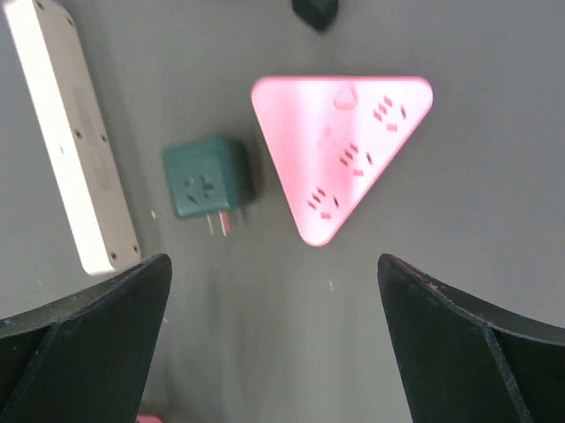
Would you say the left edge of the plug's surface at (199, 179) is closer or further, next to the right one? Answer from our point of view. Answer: further
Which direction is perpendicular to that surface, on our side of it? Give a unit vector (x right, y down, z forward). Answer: [-0.09, 0.10, -0.99]
